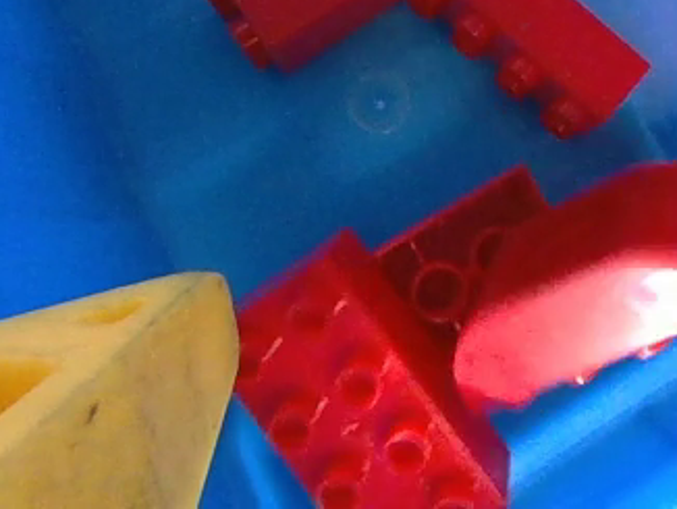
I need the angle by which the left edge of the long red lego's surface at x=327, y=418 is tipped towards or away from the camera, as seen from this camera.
away from the camera by 8°
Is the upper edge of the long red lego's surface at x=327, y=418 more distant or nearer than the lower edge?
nearer
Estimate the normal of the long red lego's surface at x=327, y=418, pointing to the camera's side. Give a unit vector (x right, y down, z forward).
x=-0.13, y=0.08, z=-0.99
